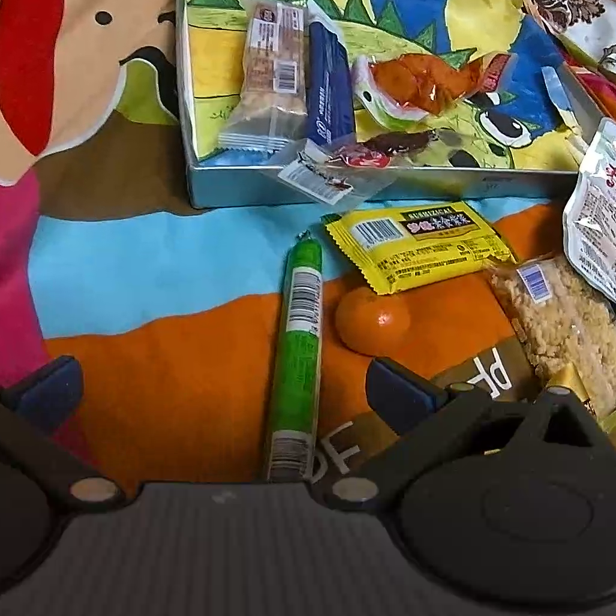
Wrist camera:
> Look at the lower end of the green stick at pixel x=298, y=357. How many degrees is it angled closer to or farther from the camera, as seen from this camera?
33° closer
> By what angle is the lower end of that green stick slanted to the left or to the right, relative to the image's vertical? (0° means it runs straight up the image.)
4° left
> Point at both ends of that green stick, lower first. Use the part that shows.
x=287, y=482 and x=305, y=232
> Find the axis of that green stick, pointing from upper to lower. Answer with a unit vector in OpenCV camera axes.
x=-0.03, y=0.80, z=-0.59
